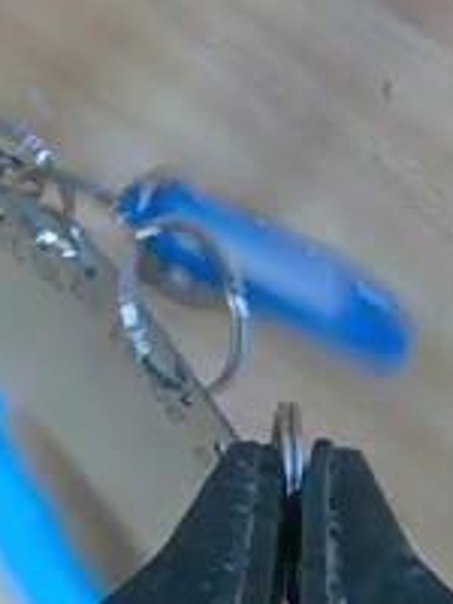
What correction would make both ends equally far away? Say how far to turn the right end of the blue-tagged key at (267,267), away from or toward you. turn it 8° away from me
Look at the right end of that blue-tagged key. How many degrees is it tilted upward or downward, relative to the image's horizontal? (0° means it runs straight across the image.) 28° down
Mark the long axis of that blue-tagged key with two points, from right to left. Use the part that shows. (412,344) and (121,190)
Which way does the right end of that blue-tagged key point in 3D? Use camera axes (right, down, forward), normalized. x=0.87, y=0.47, z=-0.14
